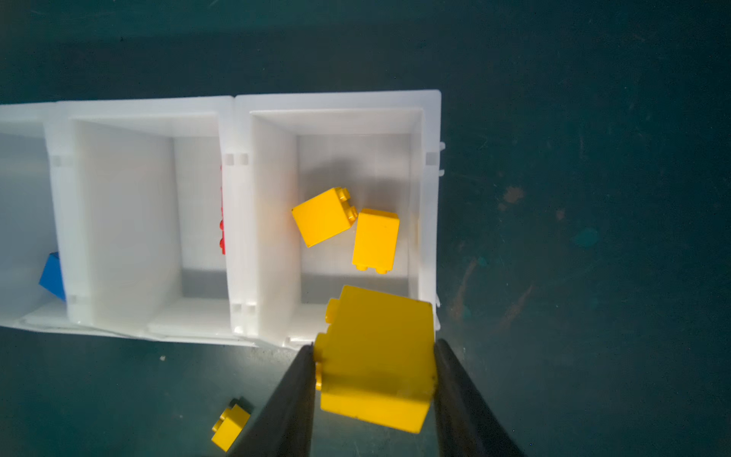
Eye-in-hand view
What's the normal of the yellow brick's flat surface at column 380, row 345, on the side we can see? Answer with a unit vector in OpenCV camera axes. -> (0.03, -0.68, -0.73)
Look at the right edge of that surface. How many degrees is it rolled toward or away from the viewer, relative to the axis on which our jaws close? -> 1° away
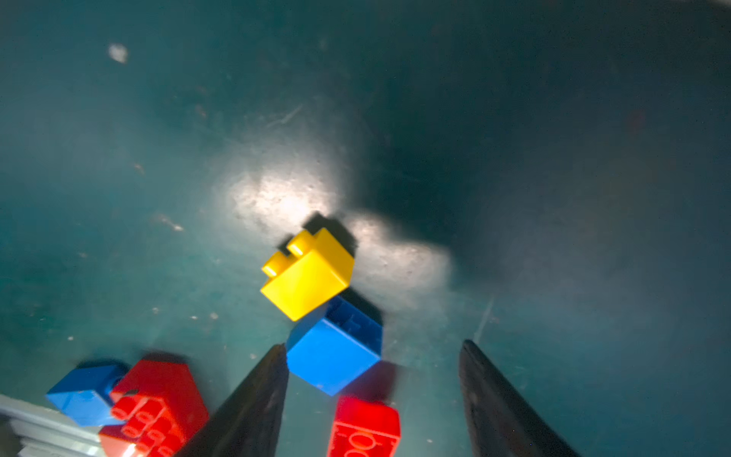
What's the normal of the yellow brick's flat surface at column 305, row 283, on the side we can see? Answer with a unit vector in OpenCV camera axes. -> (-0.09, 0.48, -0.87)
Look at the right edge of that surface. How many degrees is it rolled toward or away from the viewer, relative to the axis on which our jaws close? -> 5° toward
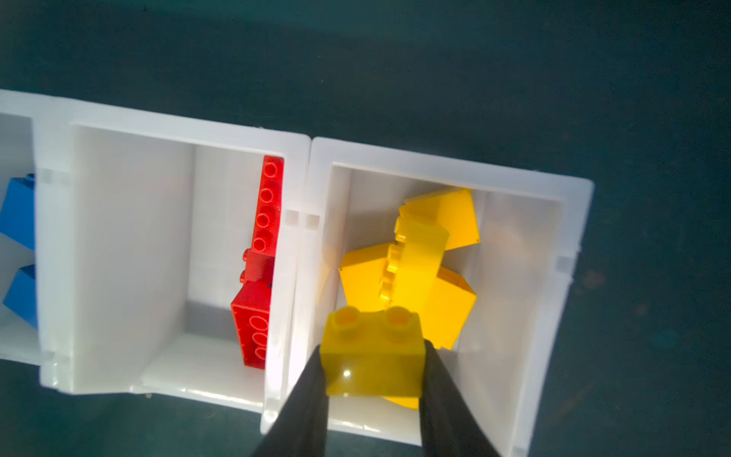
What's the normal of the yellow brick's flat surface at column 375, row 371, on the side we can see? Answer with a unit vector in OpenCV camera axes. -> (-0.03, 0.35, -0.94)
